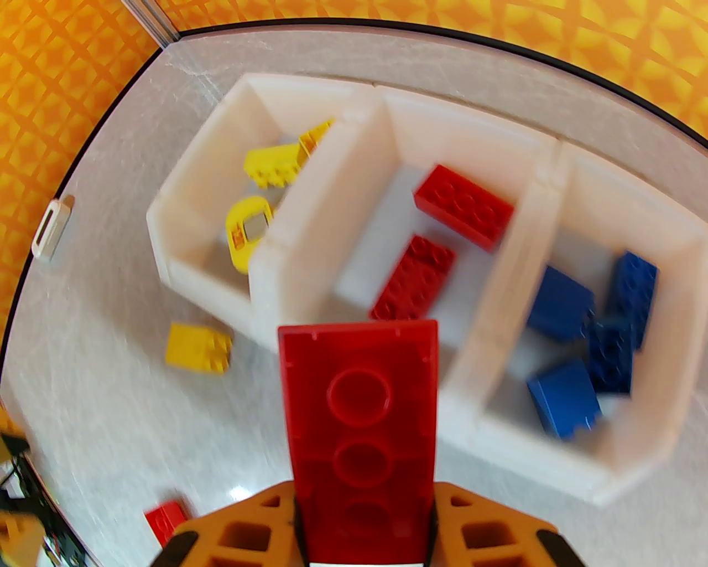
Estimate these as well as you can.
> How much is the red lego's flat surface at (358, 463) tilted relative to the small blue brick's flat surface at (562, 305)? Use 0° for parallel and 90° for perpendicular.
20 deg.
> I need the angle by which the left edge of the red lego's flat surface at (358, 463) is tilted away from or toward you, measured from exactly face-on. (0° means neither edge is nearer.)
Away by 2 deg.
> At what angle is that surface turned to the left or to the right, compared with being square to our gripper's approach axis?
Left by 2 deg.
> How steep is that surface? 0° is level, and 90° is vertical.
20 deg.
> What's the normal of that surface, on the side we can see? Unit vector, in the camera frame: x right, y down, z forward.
(-0.04, -0.02, -1.00)
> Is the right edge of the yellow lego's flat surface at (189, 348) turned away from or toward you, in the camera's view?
Toward.
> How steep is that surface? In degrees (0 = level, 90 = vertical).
1 deg.
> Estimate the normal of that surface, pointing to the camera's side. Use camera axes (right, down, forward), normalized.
(-0.25, -0.26, -0.93)
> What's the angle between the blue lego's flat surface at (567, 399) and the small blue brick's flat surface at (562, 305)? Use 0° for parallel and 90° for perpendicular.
3 deg.
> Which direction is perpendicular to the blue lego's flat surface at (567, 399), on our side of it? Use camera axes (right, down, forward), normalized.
(-0.21, -0.26, -0.94)
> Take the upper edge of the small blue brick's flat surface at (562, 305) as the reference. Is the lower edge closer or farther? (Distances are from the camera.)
Closer.
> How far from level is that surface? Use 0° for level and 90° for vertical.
0 deg.
